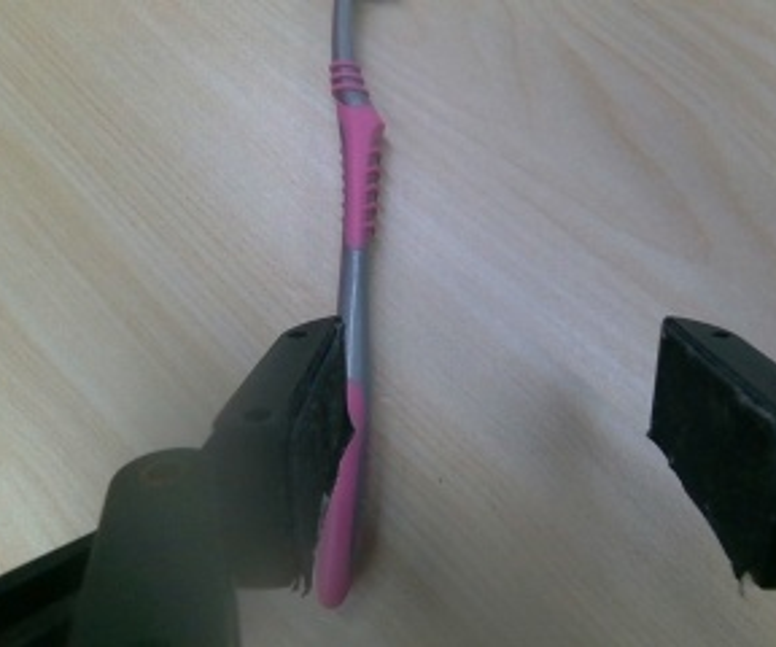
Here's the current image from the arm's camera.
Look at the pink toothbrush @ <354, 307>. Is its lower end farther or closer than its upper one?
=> closer
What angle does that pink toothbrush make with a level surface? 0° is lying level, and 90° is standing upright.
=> 1°
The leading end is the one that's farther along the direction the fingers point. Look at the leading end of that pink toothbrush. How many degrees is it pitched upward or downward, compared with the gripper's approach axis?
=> upward by 61°
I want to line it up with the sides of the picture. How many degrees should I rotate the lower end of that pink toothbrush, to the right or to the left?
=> turn it to the right by 1°
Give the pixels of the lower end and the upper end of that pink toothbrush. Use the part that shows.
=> <349, 607> and <360, 2>
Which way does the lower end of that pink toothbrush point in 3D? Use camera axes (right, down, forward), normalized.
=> (-0.01, 0.98, -0.20)
